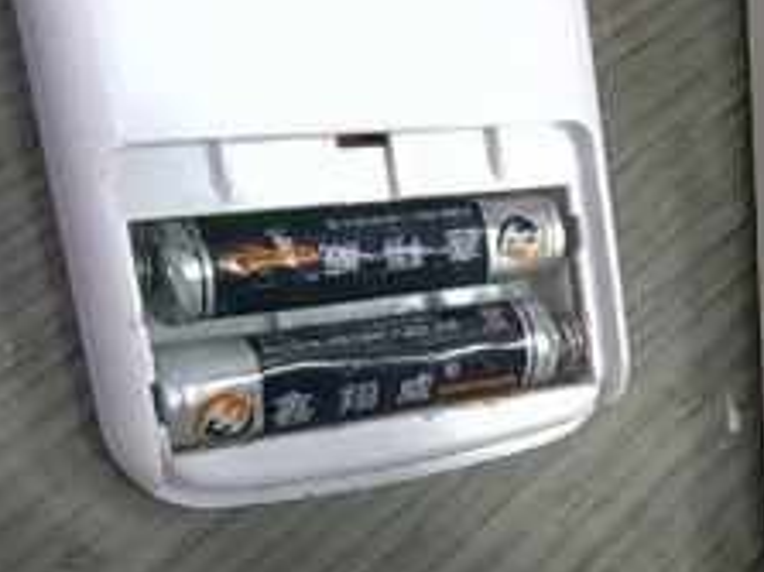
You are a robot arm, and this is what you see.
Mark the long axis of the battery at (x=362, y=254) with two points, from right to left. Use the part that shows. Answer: (x=567, y=230) and (x=139, y=280)
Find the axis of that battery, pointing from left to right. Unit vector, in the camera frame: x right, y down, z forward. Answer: [0.90, -0.14, 0.42]
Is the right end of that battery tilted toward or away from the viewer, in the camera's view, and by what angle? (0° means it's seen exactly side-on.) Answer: 25° away.
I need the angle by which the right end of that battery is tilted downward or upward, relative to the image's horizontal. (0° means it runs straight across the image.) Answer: 7° up.
